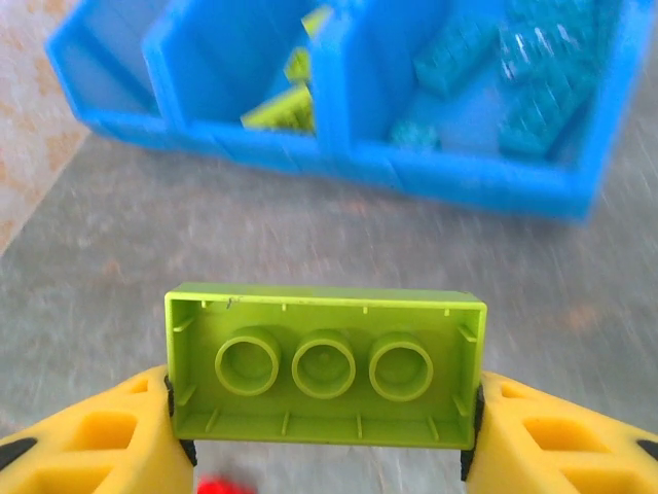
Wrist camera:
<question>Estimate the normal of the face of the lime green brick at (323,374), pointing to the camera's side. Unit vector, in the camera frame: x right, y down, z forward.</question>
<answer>[-0.04, 0.13, -0.99]</answer>
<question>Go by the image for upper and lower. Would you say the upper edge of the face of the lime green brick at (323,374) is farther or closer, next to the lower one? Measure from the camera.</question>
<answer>closer</answer>
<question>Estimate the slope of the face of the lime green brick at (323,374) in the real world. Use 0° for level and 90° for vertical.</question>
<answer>37°</answer>
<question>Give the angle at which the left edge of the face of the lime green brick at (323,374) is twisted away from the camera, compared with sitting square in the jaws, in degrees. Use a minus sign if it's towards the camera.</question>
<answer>2</answer>
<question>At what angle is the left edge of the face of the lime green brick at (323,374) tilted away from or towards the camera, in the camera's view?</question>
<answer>3° away</answer>
